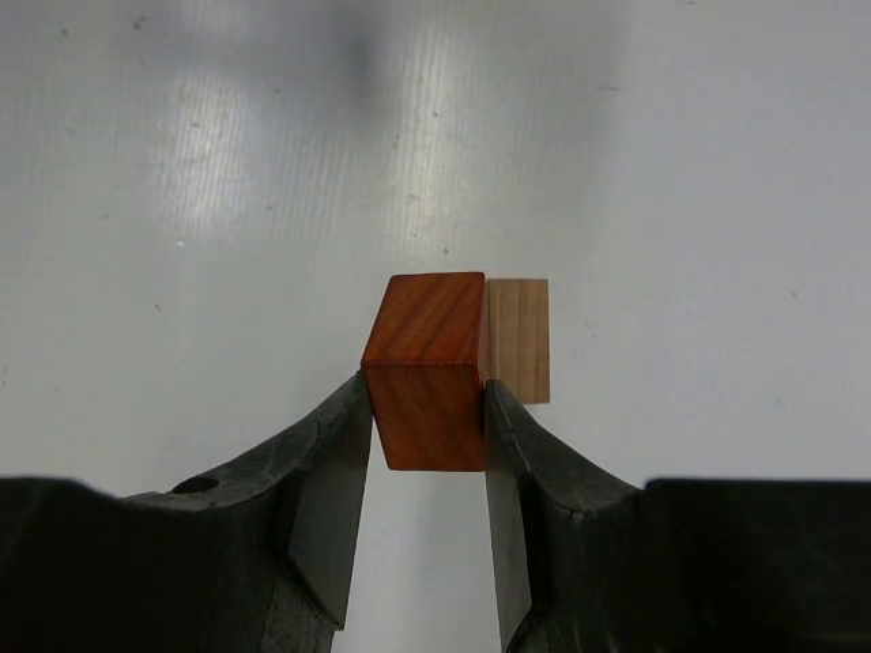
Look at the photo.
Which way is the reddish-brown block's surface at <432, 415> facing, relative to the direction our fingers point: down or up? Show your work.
Normal (right, down, forward): (-0.10, 0.57, -0.81)
Fingers: (0.02, -0.77, 0.64)
Result: Up
